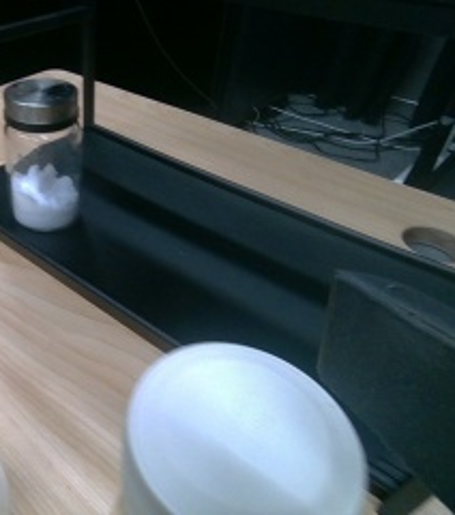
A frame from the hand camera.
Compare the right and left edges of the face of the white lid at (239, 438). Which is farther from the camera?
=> The right edge
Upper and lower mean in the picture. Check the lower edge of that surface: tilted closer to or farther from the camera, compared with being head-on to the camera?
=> Closer to the camera
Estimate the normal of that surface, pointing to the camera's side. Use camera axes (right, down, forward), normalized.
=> [0.19, -0.75, -0.63]
